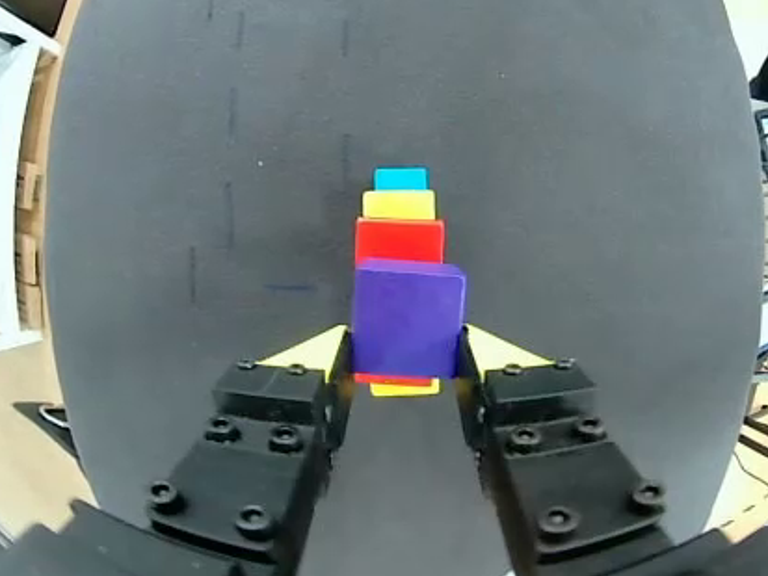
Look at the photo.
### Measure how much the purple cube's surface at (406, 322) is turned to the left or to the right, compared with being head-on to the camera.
left by 2 degrees

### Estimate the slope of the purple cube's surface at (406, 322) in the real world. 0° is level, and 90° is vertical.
6 degrees

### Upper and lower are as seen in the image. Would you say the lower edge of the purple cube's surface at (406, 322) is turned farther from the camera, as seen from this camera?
yep

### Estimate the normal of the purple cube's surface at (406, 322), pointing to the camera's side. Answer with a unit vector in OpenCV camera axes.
[-0.10, 0.24, -0.97]

